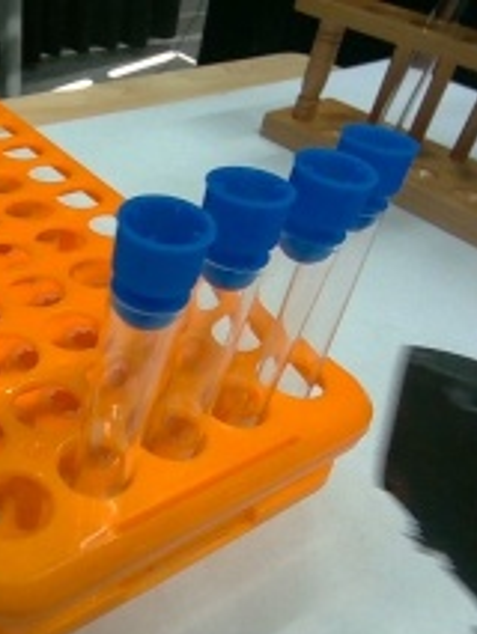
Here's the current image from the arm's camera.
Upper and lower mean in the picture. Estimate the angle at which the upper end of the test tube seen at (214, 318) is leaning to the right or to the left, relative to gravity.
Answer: 2 deg to the right
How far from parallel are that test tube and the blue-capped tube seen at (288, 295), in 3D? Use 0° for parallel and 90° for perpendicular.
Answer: 1 deg
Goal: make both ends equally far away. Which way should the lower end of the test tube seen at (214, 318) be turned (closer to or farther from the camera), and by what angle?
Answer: turn it 43 deg closer to the camera
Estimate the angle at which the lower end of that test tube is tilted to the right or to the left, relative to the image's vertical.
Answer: 19 deg to the left
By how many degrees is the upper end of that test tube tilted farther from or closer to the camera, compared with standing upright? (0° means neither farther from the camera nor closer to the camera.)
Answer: 4 deg closer to the camera
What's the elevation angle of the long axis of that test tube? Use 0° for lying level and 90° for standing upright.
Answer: 86 deg
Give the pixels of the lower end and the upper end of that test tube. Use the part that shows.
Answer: (167, 457) and (264, 171)
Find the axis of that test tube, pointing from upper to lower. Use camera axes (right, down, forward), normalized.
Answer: [-0.26, 0.73, 0.64]
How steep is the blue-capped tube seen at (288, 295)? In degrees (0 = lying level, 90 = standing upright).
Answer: 87 deg
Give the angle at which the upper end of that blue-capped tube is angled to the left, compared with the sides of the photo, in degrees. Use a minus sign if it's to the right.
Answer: -22
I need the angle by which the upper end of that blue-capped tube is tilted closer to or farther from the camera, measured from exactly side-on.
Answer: 37 deg closer to the camera
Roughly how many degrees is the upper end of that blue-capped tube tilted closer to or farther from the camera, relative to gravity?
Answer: 2 deg closer to the camera
